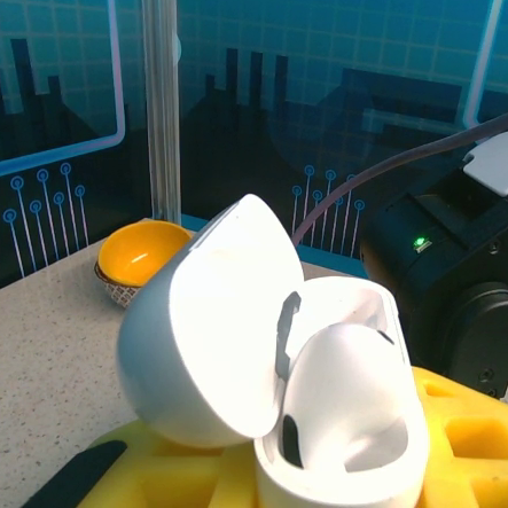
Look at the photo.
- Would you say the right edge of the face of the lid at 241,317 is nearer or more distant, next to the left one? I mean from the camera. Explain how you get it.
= Normal (right, down, forward): [0.75, -0.40, -0.52]
Result: More distant
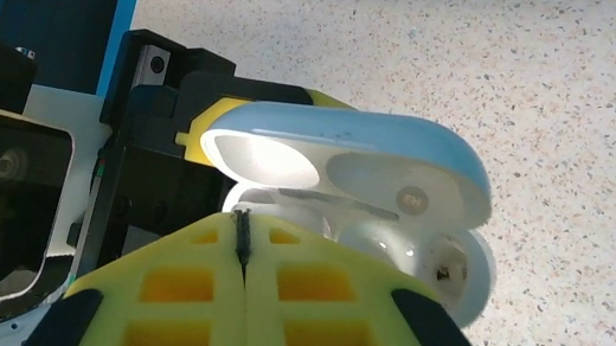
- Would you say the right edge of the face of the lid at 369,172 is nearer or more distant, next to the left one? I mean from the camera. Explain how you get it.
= Normal (right, down, forward): [-0.40, 0.78, -0.48]
Result: Nearer
